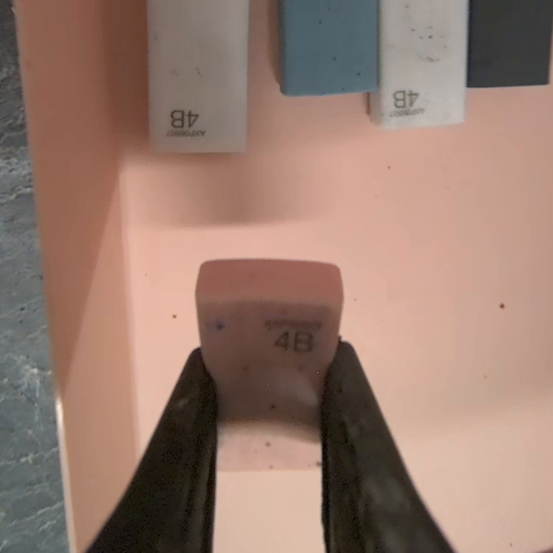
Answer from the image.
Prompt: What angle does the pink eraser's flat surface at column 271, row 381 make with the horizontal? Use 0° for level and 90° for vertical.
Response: 11°.

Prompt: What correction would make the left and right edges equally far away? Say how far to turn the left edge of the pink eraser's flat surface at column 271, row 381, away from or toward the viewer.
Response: Turn it toward the viewer by 2°.

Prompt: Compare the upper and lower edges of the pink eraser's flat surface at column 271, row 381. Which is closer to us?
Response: Upper.

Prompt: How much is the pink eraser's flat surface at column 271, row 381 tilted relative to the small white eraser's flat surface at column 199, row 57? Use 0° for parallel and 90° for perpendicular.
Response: 13°.

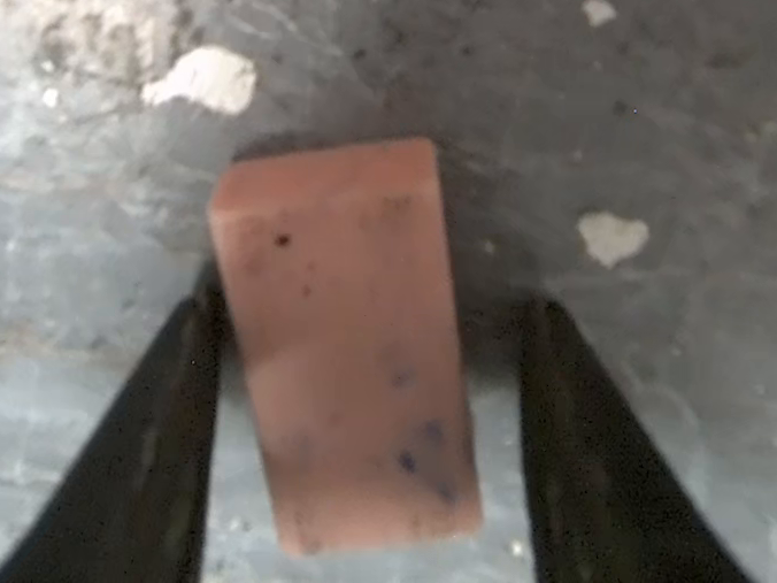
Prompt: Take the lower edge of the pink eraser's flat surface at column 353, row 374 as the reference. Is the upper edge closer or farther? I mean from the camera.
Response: Closer.

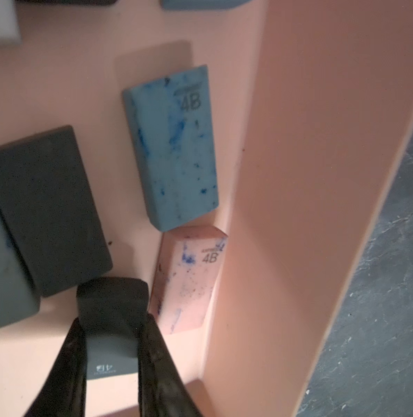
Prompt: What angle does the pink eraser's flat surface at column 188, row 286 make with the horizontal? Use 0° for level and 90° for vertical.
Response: 1°.

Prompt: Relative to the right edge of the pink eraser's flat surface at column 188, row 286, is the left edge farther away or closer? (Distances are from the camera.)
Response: Closer.

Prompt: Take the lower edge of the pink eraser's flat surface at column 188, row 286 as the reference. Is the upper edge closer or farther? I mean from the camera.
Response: Closer.

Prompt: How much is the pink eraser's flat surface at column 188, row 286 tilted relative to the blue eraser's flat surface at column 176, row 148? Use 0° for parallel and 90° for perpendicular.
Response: 3°.

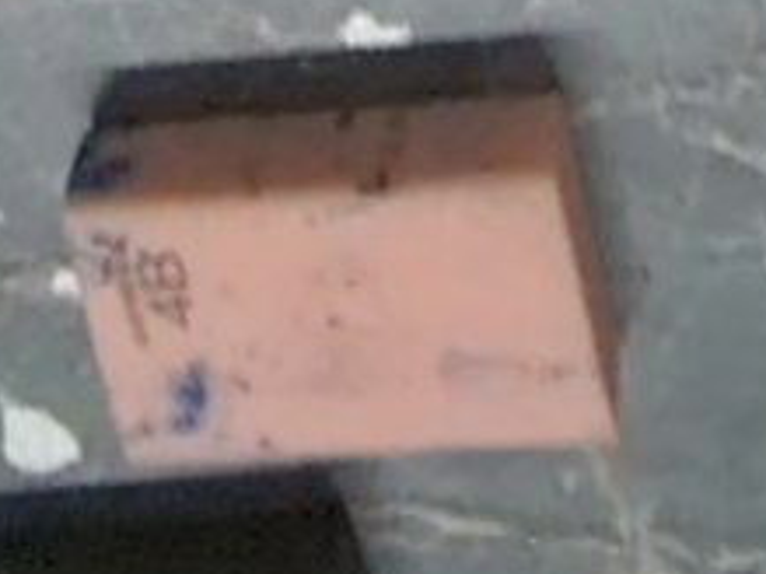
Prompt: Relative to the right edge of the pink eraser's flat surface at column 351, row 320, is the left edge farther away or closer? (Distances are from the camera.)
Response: Farther away.

